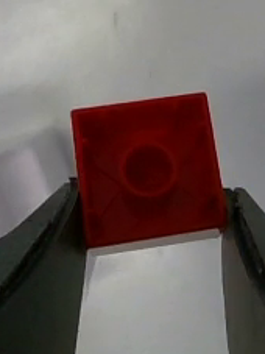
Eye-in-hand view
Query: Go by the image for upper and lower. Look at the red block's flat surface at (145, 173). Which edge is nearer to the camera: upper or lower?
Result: Lower.
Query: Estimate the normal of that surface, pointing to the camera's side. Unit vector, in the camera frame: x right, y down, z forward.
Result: x=-0.03, y=-0.15, z=-0.99
